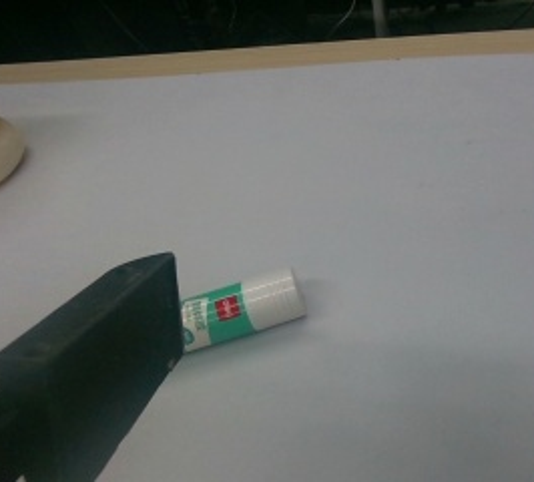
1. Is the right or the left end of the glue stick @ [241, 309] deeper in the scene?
Left
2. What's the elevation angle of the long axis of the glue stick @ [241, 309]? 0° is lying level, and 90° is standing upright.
2 degrees
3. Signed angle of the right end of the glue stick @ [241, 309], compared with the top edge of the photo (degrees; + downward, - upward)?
-17
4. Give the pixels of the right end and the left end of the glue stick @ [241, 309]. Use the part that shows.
[300, 290] and [179, 328]
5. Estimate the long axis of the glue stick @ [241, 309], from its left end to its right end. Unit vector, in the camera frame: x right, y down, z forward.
x=0.95, y=-0.29, z=-0.08
